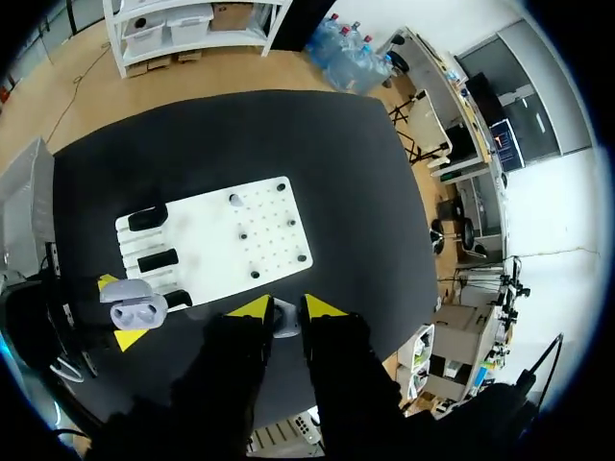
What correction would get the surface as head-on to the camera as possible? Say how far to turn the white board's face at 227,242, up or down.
turn it 2 degrees down
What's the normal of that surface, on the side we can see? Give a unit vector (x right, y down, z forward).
x=0.43, y=-0.09, z=-0.90
